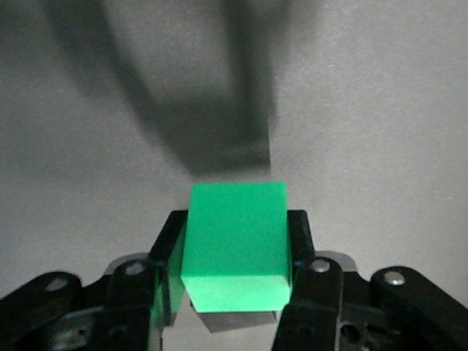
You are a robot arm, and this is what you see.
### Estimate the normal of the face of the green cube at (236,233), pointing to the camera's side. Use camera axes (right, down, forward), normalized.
(-0.13, -0.56, -0.82)

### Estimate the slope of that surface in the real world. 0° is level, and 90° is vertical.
86°

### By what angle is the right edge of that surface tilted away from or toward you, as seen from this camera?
8° toward

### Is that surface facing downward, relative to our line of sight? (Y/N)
N

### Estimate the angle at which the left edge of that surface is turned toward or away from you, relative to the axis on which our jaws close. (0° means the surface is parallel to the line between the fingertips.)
3° away

